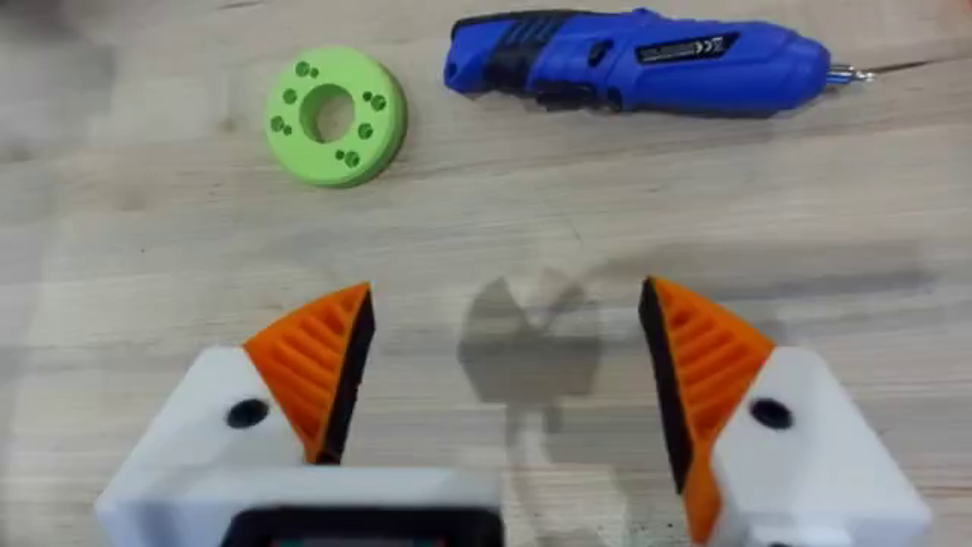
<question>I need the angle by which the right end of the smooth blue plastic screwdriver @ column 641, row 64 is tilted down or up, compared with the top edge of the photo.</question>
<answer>4 deg down.</answer>
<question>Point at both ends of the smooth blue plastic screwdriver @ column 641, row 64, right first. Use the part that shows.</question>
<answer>column 870, row 82 and column 444, row 50</answer>
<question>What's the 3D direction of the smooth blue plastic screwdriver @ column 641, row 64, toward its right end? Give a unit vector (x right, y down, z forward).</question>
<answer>[0.97, 0.15, -0.21]</answer>
